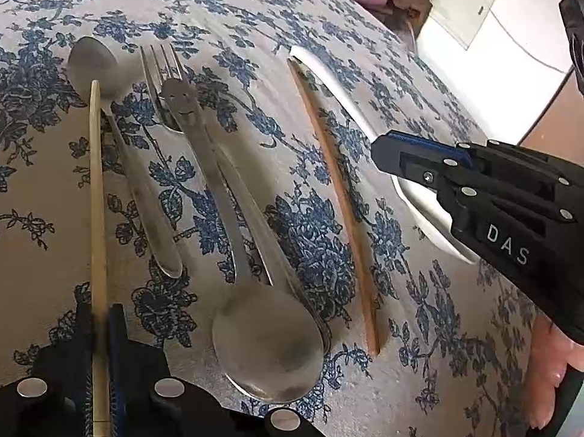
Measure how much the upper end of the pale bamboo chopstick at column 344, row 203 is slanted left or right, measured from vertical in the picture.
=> 16 deg left
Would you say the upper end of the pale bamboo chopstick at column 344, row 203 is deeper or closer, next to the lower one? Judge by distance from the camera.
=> deeper
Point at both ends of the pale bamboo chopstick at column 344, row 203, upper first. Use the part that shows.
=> column 288, row 58 and column 374, row 356
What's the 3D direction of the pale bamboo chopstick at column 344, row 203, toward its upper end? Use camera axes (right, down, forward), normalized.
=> [-0.18, -0.85, 0.49]
